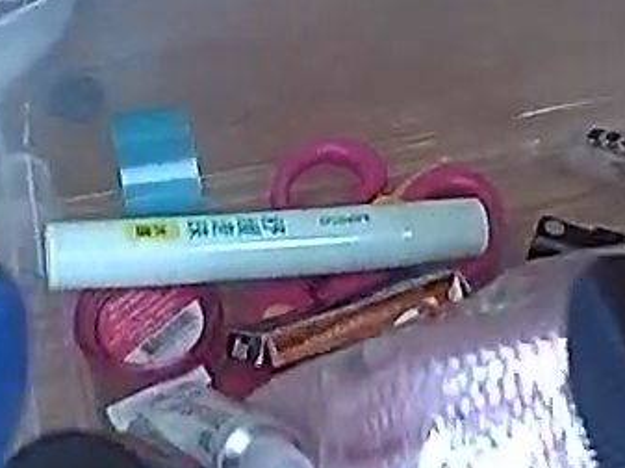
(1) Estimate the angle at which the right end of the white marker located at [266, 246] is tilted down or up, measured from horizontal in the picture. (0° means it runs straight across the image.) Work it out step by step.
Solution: Ends: right [490, 225]; left [43, 260]
Result: 4° up
